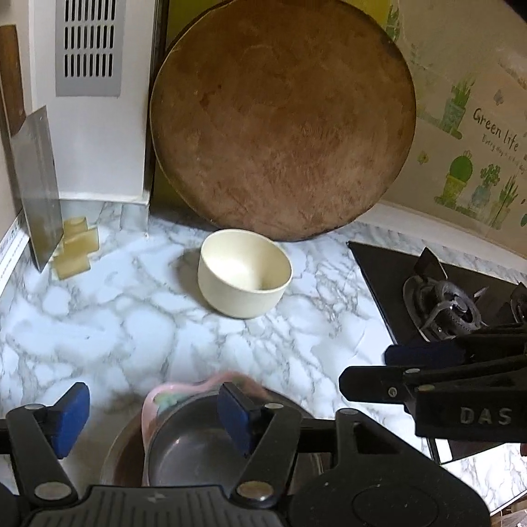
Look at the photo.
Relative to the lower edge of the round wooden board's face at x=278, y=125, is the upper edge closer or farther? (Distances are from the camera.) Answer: Closer
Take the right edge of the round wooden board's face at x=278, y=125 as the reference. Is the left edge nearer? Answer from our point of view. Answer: Yep
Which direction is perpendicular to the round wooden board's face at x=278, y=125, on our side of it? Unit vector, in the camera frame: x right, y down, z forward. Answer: x=0.22, y=0.68, z=-0.70
